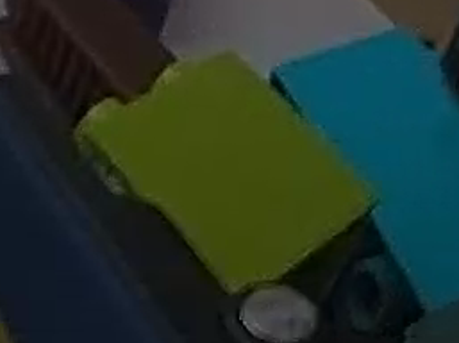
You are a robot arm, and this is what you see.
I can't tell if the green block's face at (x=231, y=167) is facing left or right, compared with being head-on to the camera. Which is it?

right

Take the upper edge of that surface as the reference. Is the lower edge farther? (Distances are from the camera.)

no

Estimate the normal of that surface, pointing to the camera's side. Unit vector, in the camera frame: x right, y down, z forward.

(0.26, -0.60, -0.75)

